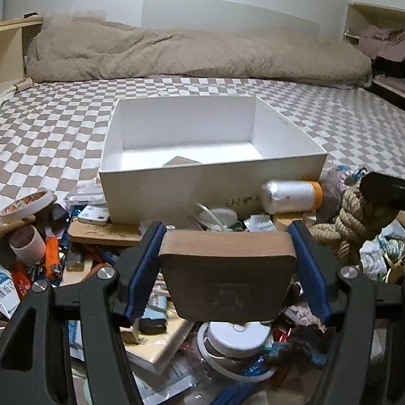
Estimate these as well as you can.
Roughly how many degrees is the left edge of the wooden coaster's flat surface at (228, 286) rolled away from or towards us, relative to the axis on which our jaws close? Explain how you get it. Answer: Normal (right, down, forward): x=-0.09, y=0.56, z=-0.82
Line between the fingertips: x=1.00, y=0.01, z=-0.08
Result: 1 degree away.
